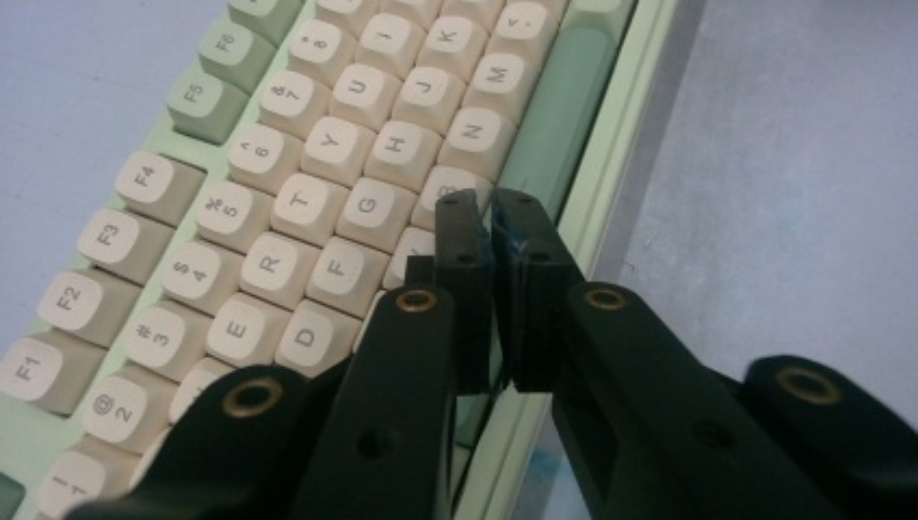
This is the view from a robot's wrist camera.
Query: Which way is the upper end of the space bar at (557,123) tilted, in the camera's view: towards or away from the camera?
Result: Away from the camera
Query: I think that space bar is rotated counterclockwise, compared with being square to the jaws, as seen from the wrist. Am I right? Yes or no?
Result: No
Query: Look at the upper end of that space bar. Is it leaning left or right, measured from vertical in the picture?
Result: Right
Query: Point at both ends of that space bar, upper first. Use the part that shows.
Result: (594,29) and (525,206)
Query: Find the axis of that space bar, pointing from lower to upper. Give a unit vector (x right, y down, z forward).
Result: [0.37, -0.90, 0.24]
